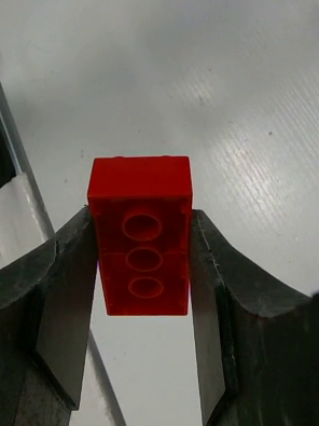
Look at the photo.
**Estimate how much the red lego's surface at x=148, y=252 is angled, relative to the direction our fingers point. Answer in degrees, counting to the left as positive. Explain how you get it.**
Normal (right, down, forward): (0.02, 0.69, -0.72)
Fingers: (0.01, -0.83, 0.55)
Result: -1

